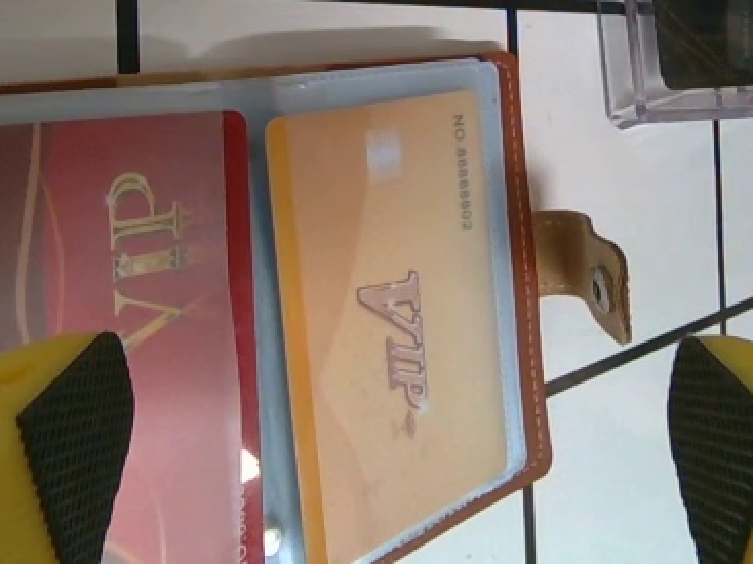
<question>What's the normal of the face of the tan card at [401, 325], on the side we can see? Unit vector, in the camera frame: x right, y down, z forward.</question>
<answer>[0.64, 0.17, -0.75]</answer>
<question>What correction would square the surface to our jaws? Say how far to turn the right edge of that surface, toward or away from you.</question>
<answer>Turn it toward me by 41°</answer>
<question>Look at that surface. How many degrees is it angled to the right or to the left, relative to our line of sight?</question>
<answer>Right by 43°</answer>
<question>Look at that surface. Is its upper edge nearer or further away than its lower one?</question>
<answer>Nearer</answer>
